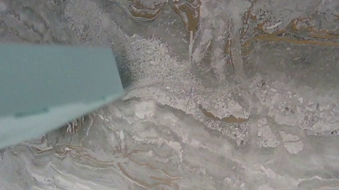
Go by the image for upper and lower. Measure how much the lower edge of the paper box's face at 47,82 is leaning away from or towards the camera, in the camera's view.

9° towards the camera

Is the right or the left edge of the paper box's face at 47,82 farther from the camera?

The right edge

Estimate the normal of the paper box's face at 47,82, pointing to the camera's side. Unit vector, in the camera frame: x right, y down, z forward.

[0.84, -0.10, -0.53]

